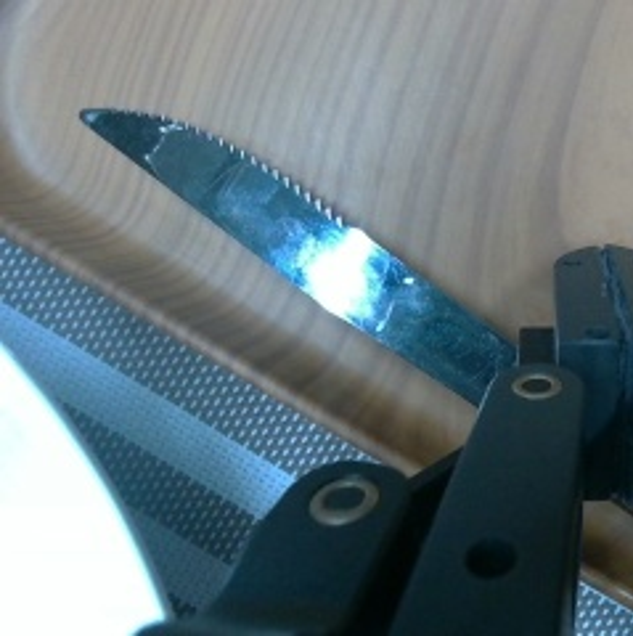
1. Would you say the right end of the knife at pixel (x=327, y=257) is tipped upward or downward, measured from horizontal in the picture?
down
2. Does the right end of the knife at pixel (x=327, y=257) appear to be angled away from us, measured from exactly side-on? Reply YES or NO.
NO
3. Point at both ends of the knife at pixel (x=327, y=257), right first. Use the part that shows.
(x=499, y=382) and (x=101, y=93)
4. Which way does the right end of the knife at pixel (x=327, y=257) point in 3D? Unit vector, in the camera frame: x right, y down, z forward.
[0.75, 0.59, -0.31]
